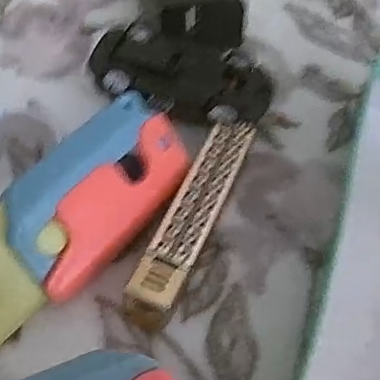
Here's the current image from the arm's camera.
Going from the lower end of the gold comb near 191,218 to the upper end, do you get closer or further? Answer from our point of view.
Further
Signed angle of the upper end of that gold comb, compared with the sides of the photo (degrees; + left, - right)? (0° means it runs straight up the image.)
-28
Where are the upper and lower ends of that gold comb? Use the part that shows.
243,118 and 136,316
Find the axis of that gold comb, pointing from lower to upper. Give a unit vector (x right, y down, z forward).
x=0.41, y=-0.73, z=0.55
